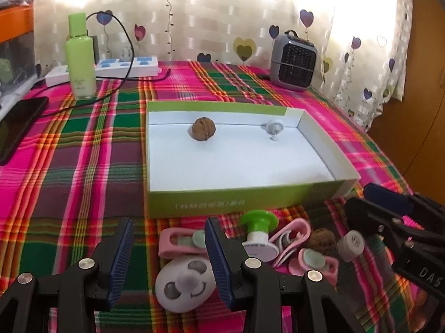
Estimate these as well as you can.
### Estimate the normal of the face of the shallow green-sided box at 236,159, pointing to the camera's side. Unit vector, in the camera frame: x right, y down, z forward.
[0.21, -0.71, -0.67]

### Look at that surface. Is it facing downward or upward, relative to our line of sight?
up

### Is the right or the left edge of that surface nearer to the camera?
left

